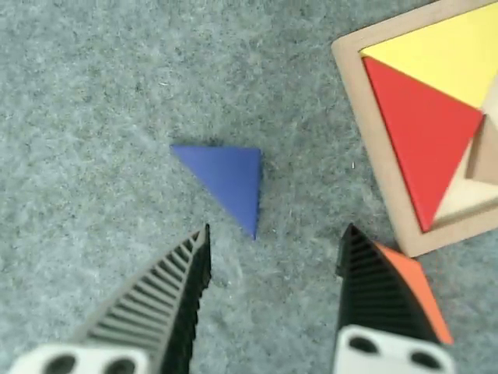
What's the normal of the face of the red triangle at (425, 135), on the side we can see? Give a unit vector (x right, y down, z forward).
x=-0.01, y=0.03, z=-1.00
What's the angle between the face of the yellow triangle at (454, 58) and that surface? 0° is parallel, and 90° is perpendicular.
2 degrees
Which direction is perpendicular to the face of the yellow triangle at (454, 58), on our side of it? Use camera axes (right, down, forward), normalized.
x=0.00, y=0.00, z=-1.00
